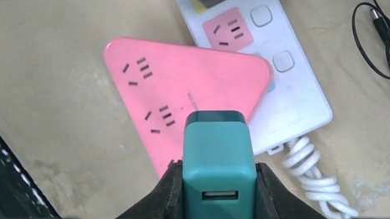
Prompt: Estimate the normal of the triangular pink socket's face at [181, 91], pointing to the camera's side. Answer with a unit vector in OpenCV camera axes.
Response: x=-0.25, y=0.08, z=-0.96

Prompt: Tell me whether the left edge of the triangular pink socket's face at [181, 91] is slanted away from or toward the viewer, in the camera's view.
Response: away

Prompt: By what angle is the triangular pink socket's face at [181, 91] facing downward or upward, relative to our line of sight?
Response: down by 2°

